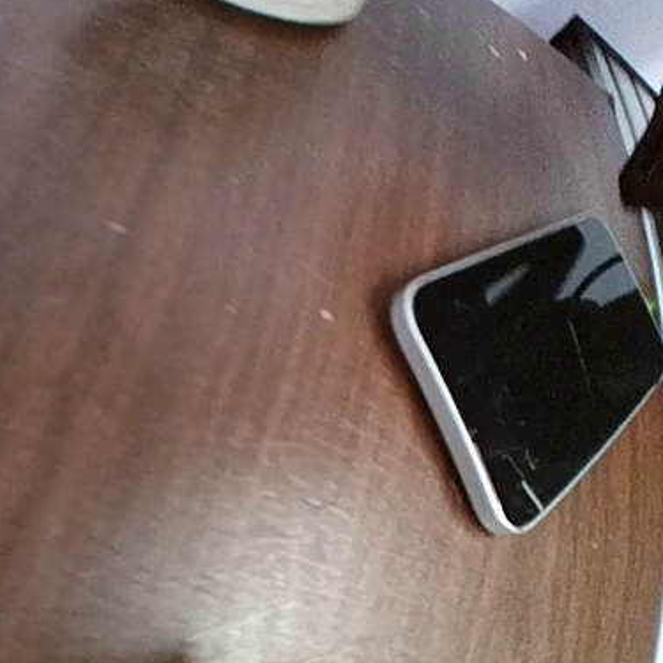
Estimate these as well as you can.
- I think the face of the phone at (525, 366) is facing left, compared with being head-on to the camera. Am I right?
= nope
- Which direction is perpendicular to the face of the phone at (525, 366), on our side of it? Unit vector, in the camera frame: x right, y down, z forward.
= [0.53, -0.39, -0.75]
